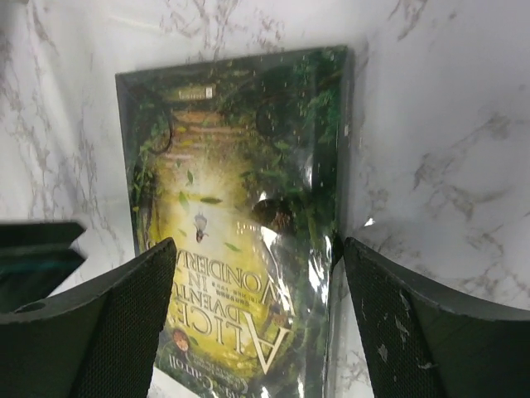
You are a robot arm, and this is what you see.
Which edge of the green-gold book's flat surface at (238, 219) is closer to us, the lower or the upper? upper
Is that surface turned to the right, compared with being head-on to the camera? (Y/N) N
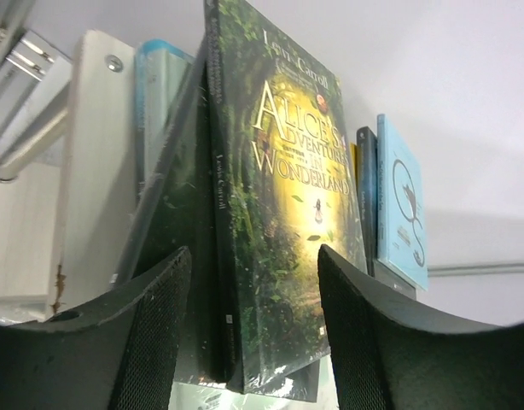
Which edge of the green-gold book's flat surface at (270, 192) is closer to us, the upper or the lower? lower
